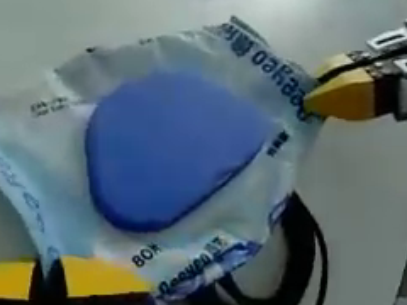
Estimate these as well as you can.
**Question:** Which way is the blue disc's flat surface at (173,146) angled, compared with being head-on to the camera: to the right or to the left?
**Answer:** to the right

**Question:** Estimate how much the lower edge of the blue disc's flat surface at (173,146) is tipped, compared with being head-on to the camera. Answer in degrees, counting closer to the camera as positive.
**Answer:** 30

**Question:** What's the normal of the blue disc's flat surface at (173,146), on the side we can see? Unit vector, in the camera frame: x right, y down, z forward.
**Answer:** (0.46, -0.44, -0.77)

